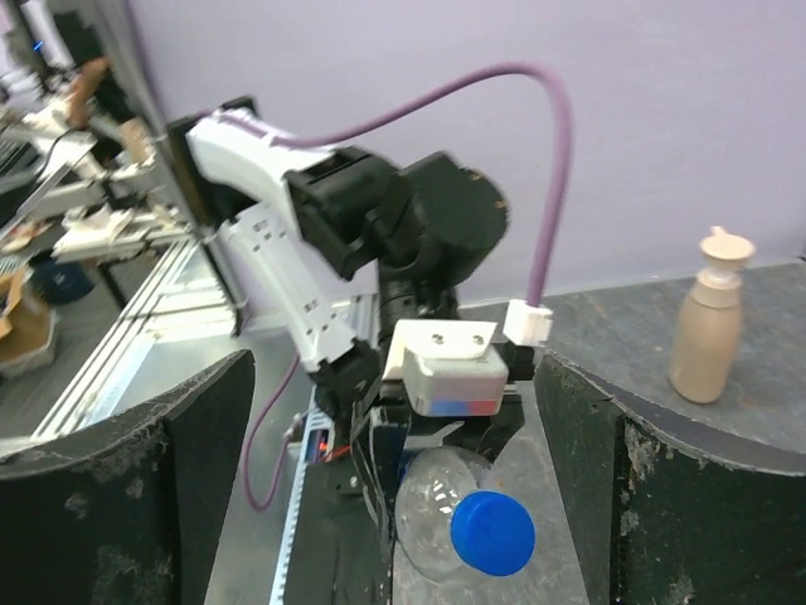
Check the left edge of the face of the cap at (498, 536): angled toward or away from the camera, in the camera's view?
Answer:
Toward the camera.
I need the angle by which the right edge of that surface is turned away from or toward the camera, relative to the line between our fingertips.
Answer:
8° away from the camera.
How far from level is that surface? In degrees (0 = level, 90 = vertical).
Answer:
38°.
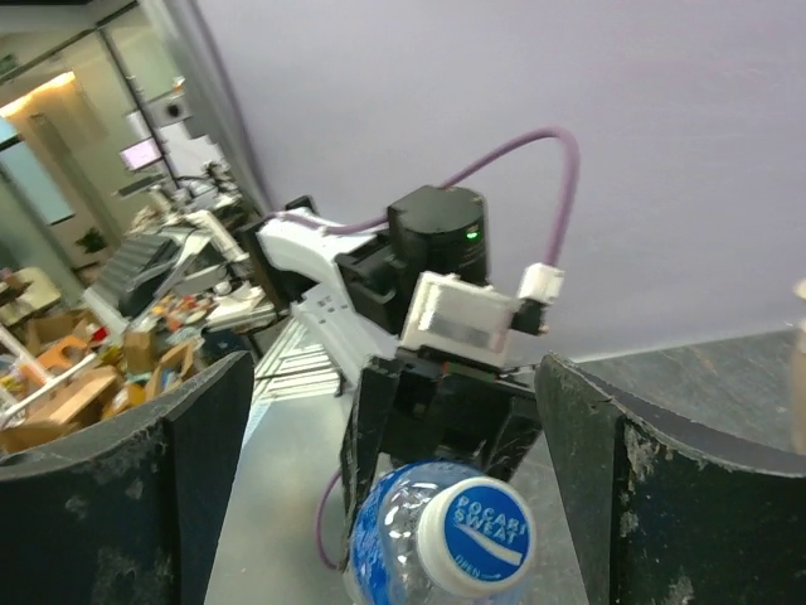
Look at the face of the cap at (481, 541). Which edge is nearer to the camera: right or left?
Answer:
The left edge.
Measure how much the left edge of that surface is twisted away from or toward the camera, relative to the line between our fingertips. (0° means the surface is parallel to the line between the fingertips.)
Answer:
5° toward the camera.
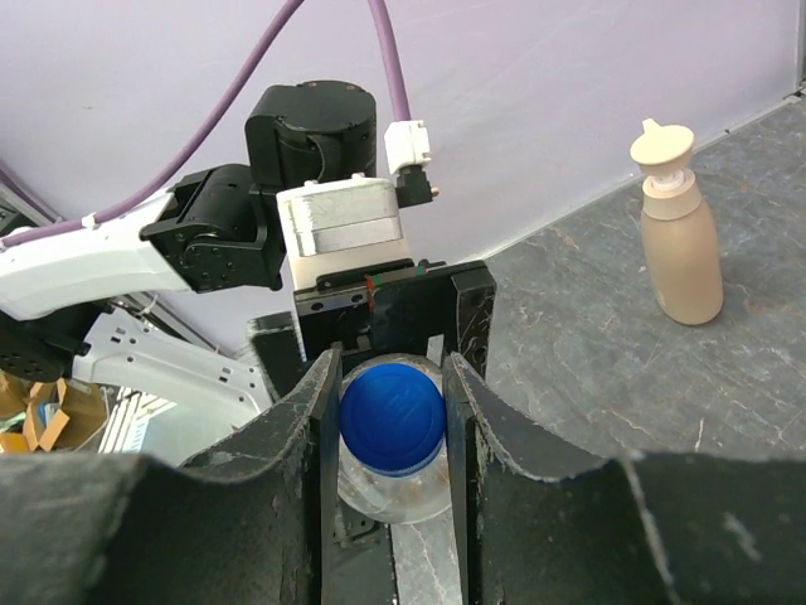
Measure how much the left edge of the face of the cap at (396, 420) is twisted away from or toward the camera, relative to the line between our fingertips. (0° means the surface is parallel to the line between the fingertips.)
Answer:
3° toward the camera.
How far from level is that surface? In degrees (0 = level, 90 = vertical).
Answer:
44°.
